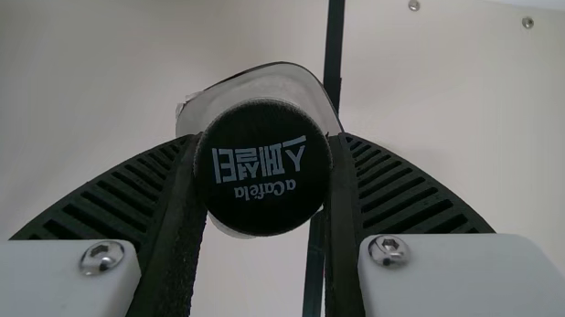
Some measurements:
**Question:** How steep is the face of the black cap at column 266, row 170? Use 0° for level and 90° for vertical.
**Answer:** 15 degrees

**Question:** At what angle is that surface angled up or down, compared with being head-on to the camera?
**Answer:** 15 degrees down

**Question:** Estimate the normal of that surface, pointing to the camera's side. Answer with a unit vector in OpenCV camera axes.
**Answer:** x=0.03, y=0.22, z=-0.97

